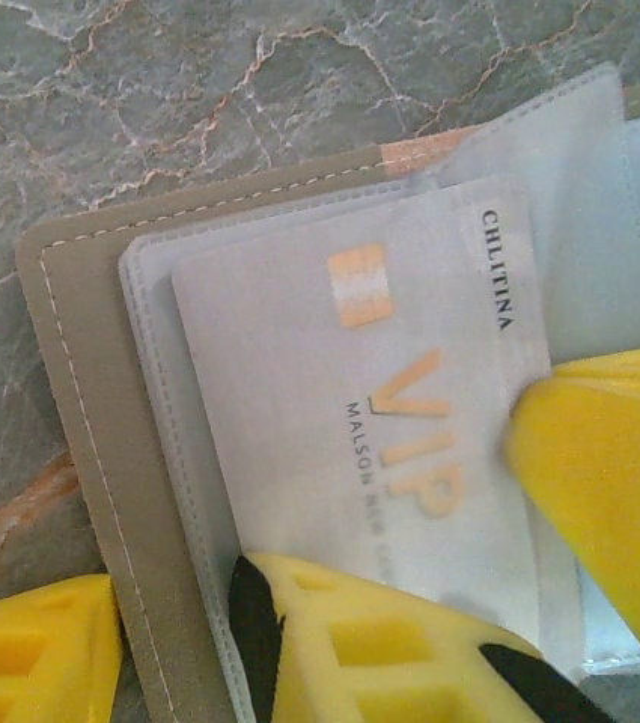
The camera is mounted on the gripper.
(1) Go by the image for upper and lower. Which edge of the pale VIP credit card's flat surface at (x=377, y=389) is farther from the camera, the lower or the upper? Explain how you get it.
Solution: Normal (right, down, forward): (0.33, 0.13, -0.94)
Result: Lower.
